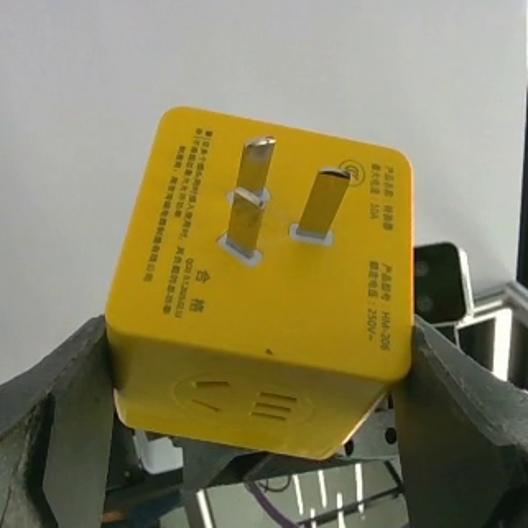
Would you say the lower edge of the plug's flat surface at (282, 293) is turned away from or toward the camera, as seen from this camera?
toward
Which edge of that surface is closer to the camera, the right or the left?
left
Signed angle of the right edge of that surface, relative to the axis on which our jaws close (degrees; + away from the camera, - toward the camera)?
10
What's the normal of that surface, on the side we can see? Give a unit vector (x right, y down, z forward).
[0.16, -0.51, -0.84]
